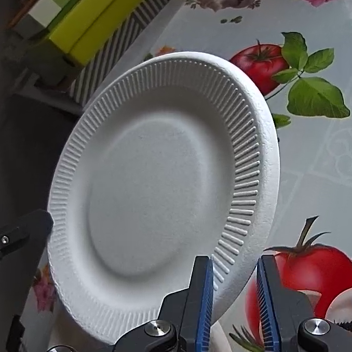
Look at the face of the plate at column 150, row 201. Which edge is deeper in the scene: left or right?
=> left
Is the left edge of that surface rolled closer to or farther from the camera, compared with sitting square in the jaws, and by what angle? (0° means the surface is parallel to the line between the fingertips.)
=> 30° farther
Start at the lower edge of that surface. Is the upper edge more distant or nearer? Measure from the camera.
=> more distant
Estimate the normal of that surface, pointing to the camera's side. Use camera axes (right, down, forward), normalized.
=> x=-0.62, y=-0.31, z=-0.72
